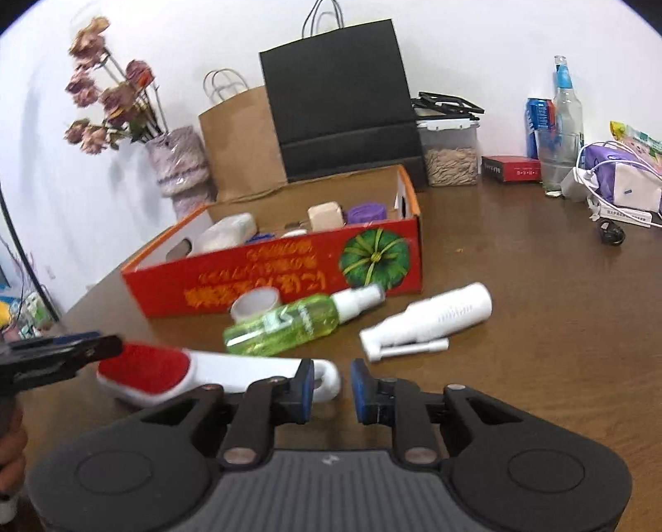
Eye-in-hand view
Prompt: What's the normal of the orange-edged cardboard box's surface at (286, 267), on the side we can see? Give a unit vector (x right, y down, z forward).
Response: (-0.13, 0.51, -0.85)

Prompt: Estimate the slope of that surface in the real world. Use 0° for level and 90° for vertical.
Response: 89 degrees.

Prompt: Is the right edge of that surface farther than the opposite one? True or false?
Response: False.

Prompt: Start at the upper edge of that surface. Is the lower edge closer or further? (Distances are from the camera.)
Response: Further.

